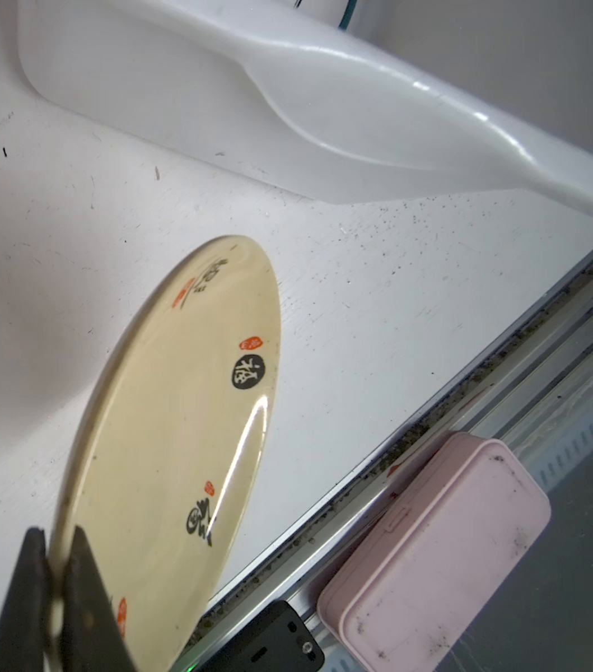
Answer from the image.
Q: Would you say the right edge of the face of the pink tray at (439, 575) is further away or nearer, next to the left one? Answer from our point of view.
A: Further away
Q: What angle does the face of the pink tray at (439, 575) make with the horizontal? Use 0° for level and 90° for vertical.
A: 9°
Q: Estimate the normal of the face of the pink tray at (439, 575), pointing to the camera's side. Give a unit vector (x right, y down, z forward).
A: [0.62, -0.01, -0.78]
